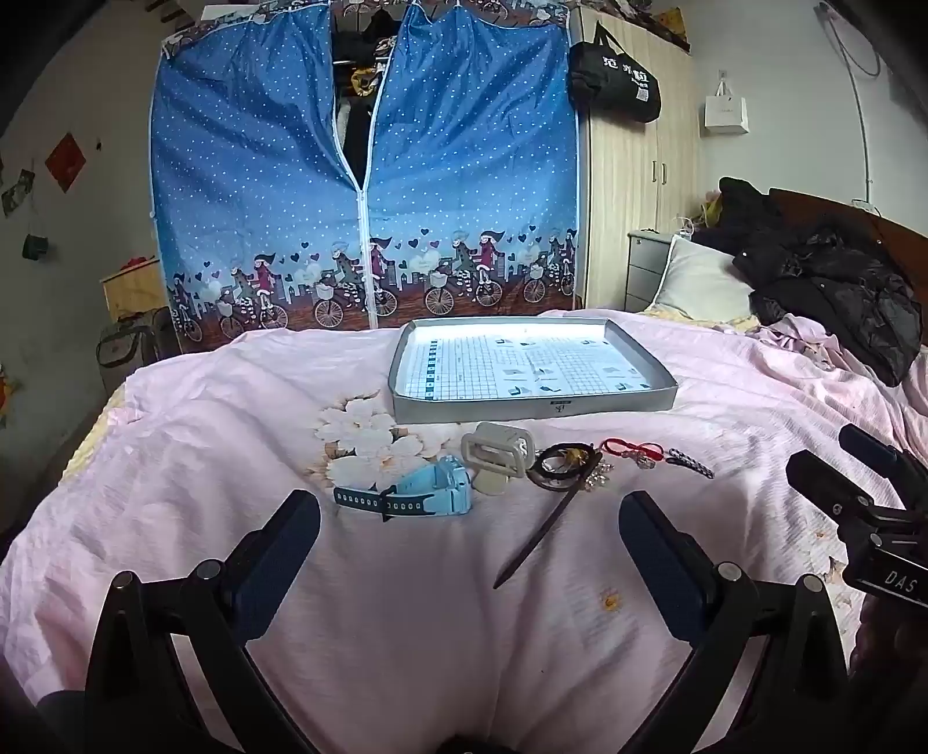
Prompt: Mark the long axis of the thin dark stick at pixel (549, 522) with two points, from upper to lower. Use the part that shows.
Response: (600, 453) and (493, 588)

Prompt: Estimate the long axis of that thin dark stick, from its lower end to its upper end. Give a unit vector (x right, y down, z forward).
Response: (0.63, -0.32, 0.71)

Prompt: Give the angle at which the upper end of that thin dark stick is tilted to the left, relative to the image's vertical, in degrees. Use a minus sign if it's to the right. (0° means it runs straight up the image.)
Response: -38

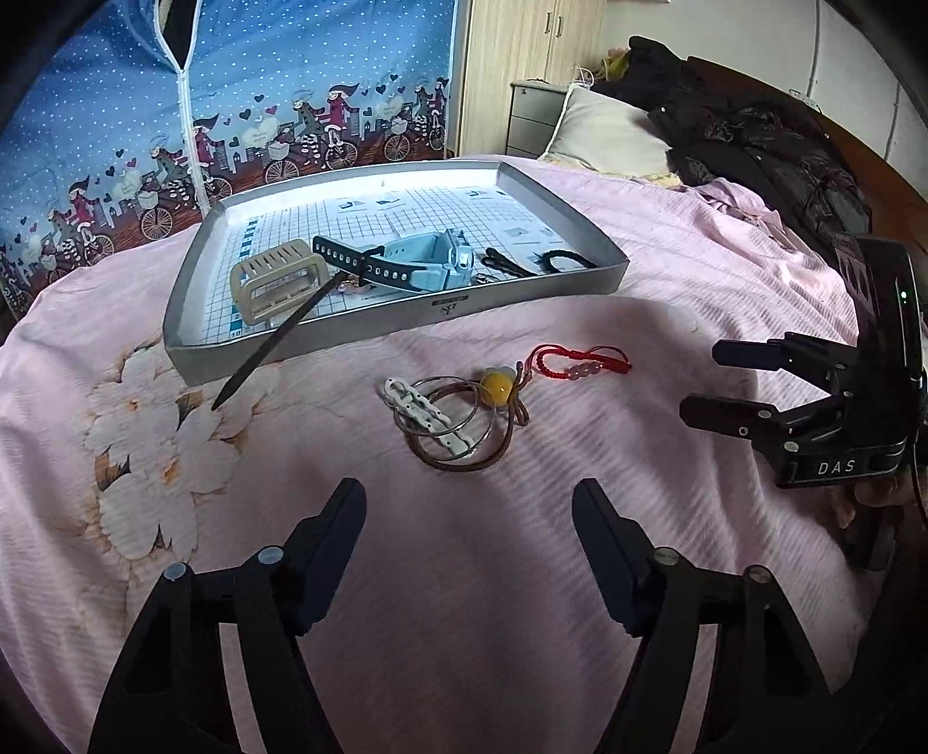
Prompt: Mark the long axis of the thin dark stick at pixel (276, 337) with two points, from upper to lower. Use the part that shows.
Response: (346, 271) and (212, 409)

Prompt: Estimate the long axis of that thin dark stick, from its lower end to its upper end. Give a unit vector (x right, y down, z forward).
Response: (0.14, -0.60, 0.79)

